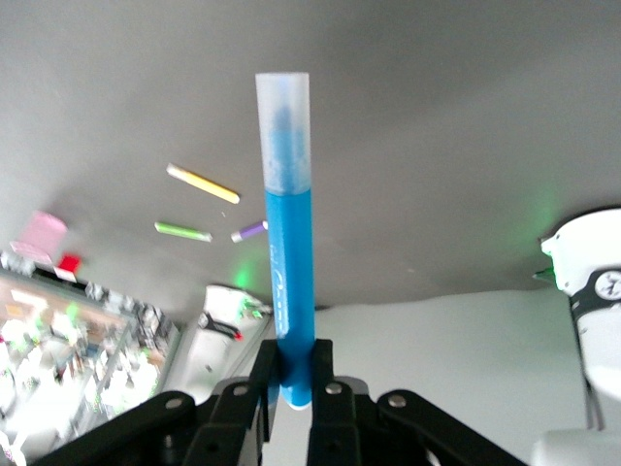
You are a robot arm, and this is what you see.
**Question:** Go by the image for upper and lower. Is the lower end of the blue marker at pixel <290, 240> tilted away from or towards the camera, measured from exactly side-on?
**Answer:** Away

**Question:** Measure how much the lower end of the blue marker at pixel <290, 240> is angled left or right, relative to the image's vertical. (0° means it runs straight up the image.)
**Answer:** Right by 3 degrees

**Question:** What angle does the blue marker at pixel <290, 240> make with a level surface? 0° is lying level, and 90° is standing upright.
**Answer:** 39 degrees

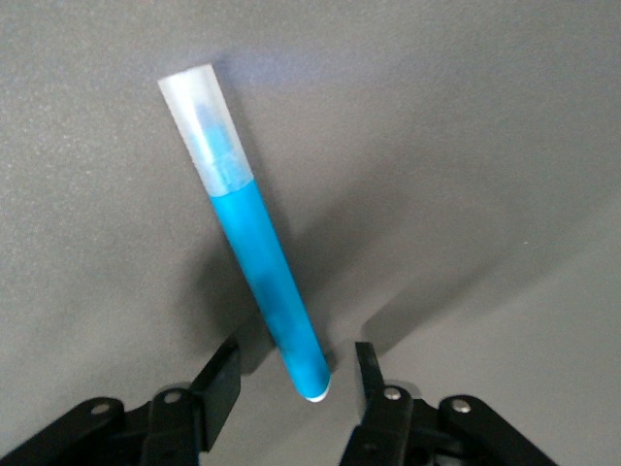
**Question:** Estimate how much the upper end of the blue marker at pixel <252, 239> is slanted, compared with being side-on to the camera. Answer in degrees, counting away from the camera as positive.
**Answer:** -29

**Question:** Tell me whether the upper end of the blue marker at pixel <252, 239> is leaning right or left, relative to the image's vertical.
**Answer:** Left

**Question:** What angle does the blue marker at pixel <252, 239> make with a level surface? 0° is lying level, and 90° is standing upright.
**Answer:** 1 degree

